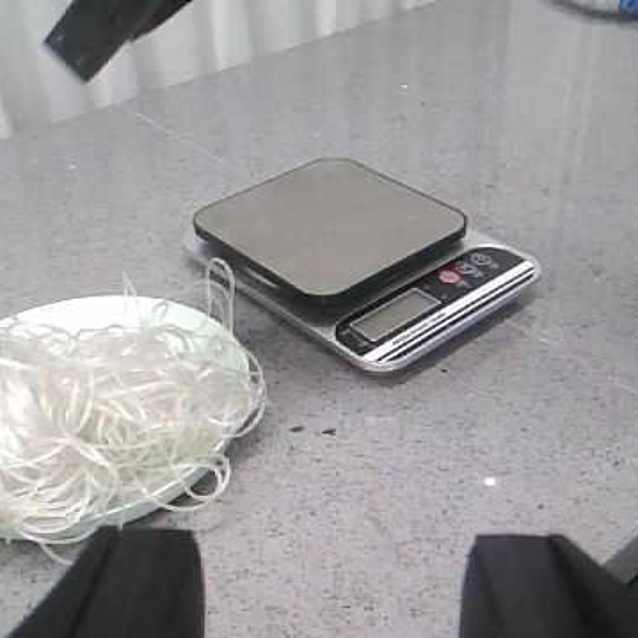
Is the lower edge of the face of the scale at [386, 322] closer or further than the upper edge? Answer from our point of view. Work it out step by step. Normal (right, down, forward): x=0.01, y=-0.76, z=-0.65
Result: closer
